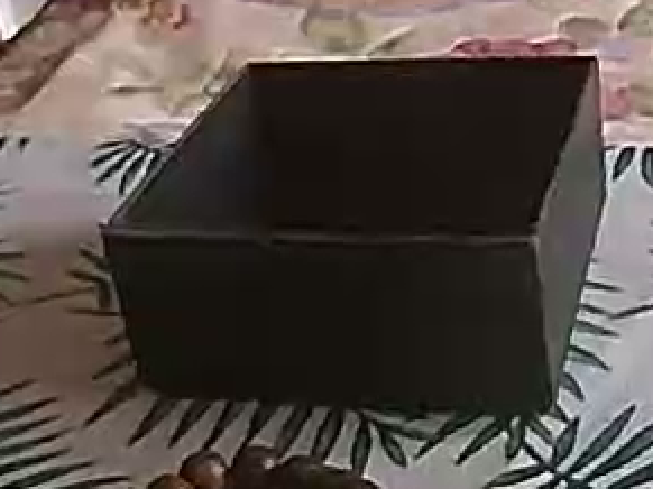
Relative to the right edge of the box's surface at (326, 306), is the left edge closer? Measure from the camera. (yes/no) No
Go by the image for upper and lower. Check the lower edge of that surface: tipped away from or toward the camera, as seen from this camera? Away
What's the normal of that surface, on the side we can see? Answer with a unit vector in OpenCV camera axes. (-0.29, 0.49, -0.82)
